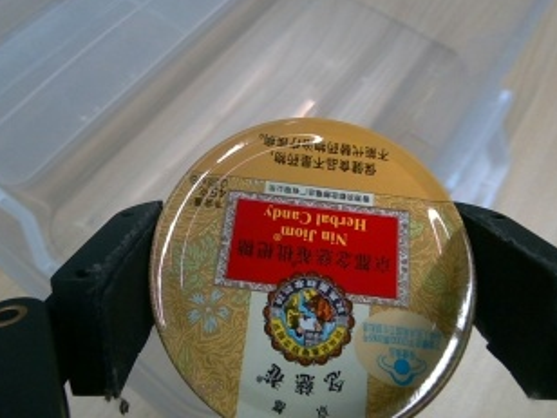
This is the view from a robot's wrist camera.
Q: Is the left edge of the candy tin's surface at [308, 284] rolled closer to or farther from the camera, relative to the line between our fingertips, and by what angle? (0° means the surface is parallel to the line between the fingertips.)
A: Closer to the camera by 1°.
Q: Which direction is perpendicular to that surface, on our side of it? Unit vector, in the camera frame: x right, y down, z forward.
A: x=0.04, y=-0.28, z=-0.96
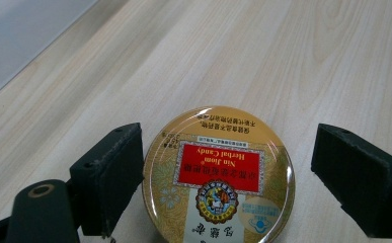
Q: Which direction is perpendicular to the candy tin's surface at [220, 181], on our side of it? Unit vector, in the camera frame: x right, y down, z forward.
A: x=0.02, y=-0.39, z=-0.92
